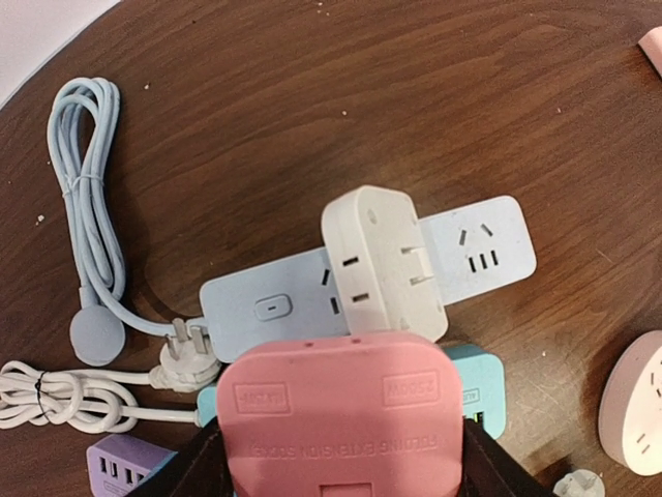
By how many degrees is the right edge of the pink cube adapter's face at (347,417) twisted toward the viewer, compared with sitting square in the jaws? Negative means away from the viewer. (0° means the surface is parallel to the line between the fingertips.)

1

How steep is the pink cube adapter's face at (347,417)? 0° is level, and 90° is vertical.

2°.

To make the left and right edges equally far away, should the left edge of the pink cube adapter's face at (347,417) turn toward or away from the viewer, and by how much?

Turn it 1° toward the viewer.

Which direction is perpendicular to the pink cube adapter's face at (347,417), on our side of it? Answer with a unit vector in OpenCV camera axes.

[-0.06, -0.09, -0.99]

